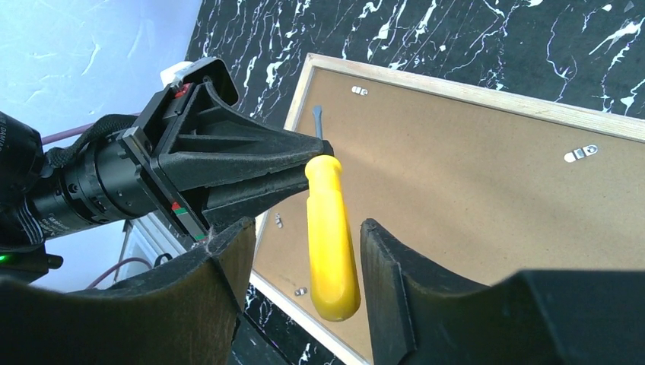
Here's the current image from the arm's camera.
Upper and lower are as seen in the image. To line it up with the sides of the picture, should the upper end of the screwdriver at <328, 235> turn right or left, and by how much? Turn it 5 deg right
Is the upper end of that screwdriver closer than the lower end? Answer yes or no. No
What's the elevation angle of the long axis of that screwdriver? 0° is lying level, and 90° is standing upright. 26 deg
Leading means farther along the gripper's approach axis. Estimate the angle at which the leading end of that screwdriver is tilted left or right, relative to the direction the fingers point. 3 deg left
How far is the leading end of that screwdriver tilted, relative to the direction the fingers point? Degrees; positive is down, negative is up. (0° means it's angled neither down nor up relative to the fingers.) 3
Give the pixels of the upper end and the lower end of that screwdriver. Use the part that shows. <321, 155> and <336, 321>
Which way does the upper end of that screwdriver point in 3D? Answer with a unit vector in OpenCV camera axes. [-0.07, -0.72, 0.69]
